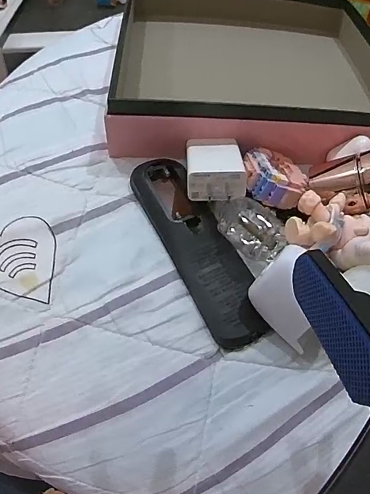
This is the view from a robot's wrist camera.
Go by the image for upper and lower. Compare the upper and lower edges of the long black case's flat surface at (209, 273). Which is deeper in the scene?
The upper edge.
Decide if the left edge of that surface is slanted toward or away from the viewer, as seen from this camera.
Toward the viewer.
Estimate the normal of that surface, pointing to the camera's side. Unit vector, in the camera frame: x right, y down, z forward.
x=0.10, y=-0.41, z=-0.91
